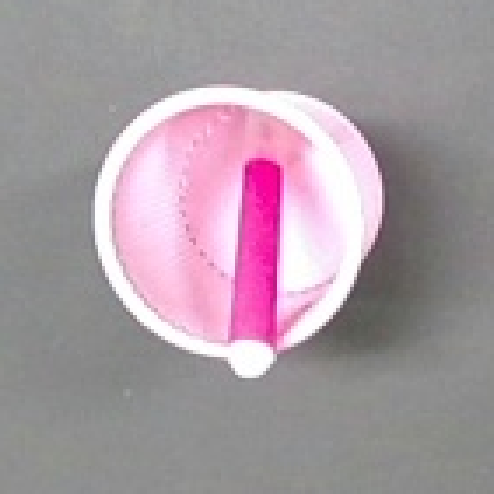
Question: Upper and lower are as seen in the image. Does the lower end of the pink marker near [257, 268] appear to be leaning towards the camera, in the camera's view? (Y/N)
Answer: Y

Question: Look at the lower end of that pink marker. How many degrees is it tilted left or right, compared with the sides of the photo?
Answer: left by 4°

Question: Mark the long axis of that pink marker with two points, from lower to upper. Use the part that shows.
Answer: [250, 377] and [264, 159]

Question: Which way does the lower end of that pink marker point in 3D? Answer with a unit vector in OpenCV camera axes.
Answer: [-0.06, 0.70, -0.71]

